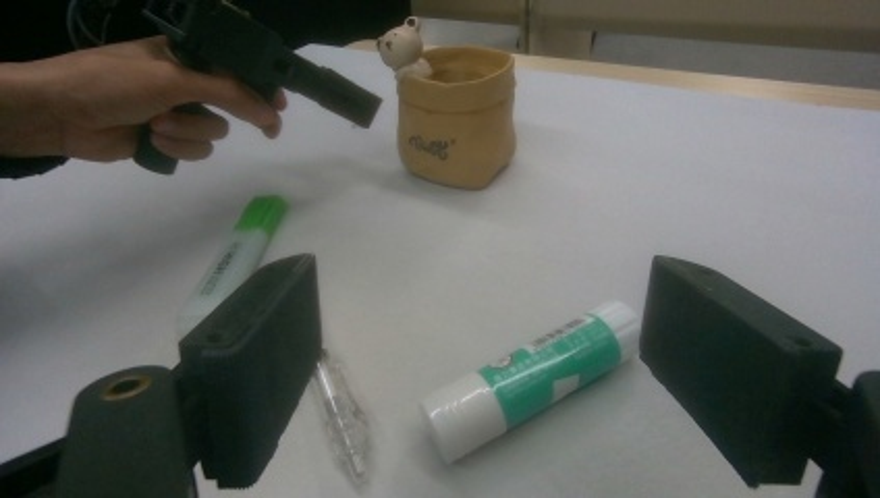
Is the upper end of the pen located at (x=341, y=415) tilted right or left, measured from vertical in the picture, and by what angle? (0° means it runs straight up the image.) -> 19 deg left
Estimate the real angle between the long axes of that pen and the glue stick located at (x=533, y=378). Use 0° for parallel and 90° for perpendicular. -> 88 deg
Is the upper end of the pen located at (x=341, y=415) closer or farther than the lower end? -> farther
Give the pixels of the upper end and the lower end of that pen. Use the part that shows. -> (x=319, y=352) and (x=364, y=482)
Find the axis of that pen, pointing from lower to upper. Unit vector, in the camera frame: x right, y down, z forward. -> (-0.44, -0.64, 0.63)
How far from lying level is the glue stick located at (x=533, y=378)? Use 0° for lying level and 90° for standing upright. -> 2 deg
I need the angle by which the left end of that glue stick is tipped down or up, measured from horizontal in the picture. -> 30 deg down
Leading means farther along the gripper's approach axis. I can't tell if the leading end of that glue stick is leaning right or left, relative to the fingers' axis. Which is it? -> right
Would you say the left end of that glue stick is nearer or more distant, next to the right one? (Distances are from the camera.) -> nearer
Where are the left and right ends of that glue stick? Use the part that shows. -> (x=431, y=437) and (x=637, y=318)
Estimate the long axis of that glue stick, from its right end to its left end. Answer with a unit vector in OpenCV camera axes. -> (-0.88, 0.40, -0.27)
